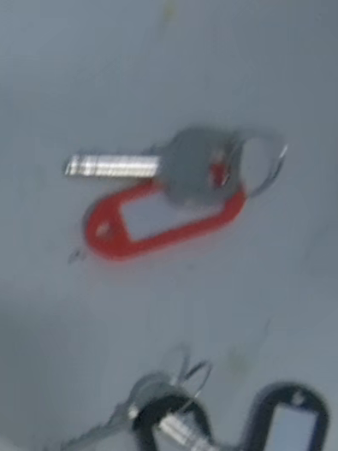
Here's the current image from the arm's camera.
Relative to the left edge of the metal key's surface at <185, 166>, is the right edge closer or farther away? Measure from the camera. Farther away.
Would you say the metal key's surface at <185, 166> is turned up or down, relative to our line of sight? Up.
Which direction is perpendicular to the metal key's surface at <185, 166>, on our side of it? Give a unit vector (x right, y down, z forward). x=0.38, y=-0.33, z=-0.86
